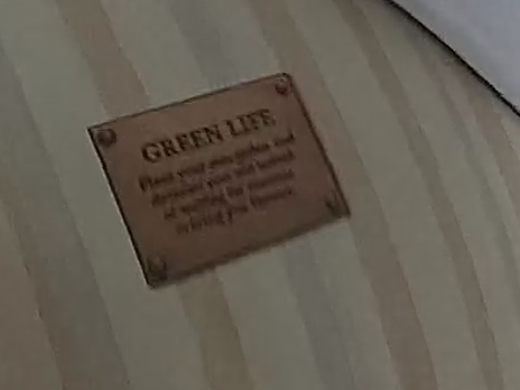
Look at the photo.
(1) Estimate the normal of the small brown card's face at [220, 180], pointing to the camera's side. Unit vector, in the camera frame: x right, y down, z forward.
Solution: (0.42, -0.29, -0.86)
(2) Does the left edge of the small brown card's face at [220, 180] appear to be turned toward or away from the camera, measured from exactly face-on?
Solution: Toward
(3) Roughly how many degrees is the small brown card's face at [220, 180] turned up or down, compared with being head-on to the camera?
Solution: Up by 20 degrees
